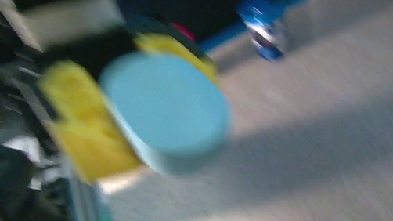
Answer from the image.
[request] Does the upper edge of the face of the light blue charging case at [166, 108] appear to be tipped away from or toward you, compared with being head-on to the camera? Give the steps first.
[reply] Normal (right, down, forward): [-0.08, -0.59, -0.80]
Result: away
